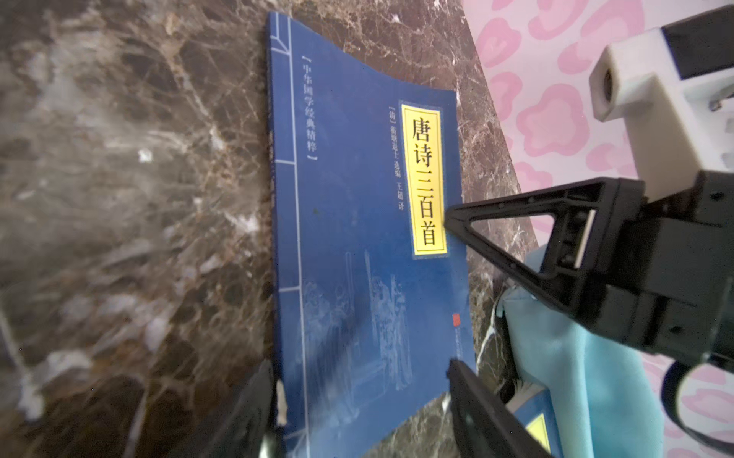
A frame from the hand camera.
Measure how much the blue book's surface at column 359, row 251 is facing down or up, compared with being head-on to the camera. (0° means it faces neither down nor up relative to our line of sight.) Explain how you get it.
Normal (right, down, forward): [0.62, -0.15, -0.77]
Result: Up by 6 degrees
